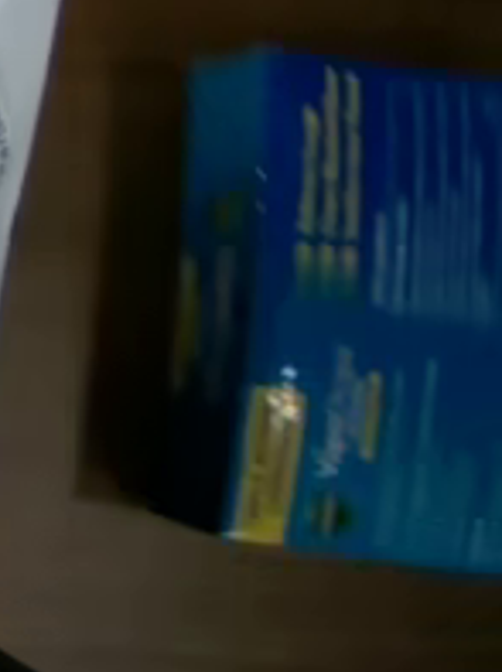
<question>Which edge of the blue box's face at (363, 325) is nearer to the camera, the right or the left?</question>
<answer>The left edge.</answer>
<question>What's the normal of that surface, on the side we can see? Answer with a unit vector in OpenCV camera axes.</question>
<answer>x=0.57, y=0.00, z=-0.82</answer>
